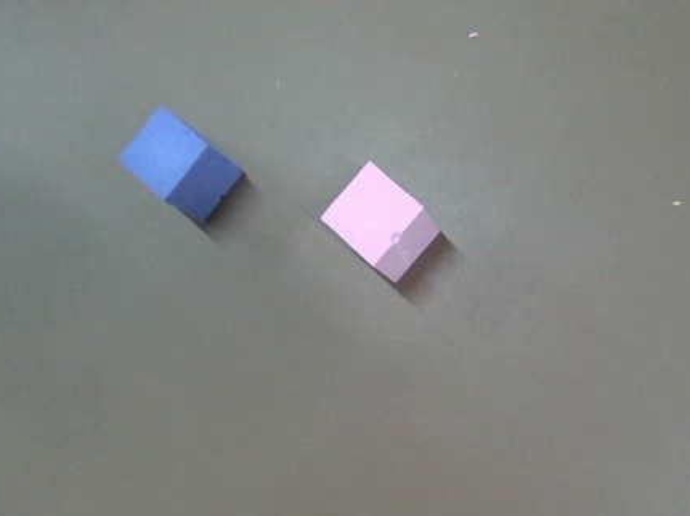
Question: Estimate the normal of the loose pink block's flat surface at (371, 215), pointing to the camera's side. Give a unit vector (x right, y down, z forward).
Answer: [-0.34, -0.24, -0.91]

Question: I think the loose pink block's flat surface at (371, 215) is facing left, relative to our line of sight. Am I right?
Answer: Yes

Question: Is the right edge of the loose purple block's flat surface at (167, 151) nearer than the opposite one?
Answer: Yes

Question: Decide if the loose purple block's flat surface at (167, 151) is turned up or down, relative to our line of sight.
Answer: Up

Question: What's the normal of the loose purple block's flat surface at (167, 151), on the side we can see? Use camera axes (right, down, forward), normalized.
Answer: [-0.33, -0.21, -0.92]

